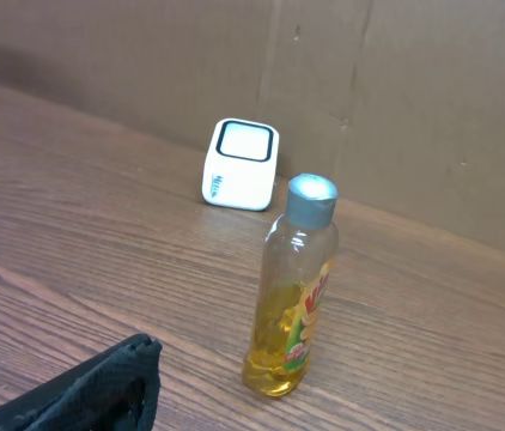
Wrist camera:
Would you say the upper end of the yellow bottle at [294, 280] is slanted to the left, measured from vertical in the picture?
No
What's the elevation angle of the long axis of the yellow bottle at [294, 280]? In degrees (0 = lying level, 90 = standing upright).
84 deg
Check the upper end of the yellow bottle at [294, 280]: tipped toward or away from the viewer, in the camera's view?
Toward
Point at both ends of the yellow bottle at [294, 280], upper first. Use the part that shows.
[317, 176] and [268, 395]
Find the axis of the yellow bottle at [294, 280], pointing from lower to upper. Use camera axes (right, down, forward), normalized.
[0.15, -0.91, -0.39]
